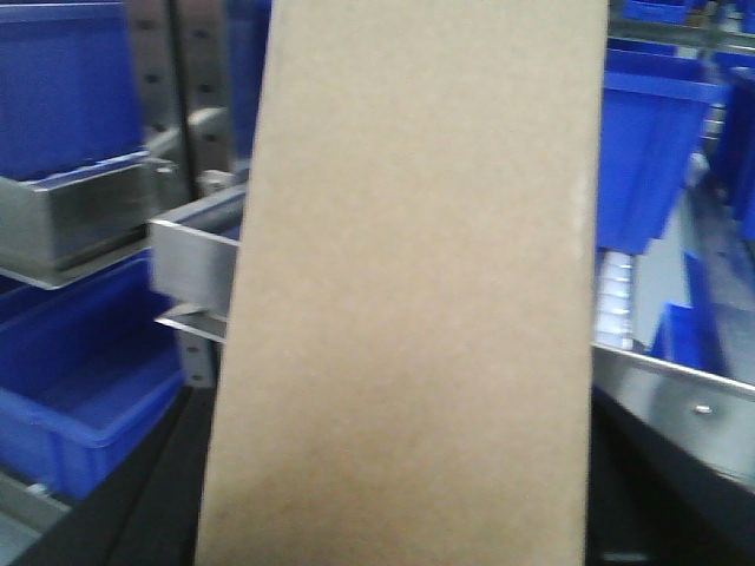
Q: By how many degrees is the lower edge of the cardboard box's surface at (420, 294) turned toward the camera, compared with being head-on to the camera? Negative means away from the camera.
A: 4
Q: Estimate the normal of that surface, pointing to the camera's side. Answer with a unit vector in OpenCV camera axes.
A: (-0.05, -0.10, -0.99)
